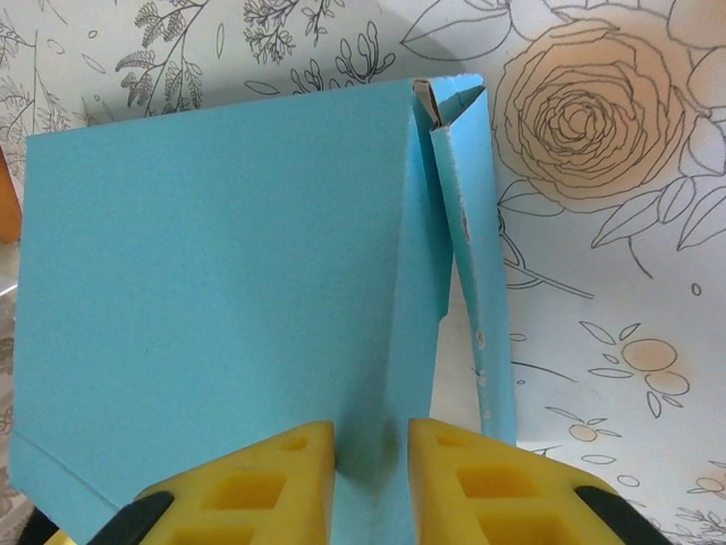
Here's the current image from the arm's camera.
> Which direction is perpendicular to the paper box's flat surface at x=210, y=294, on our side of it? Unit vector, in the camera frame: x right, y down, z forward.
(-0.57, 0.06, -0.82)
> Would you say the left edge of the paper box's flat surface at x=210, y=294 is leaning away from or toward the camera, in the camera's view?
away
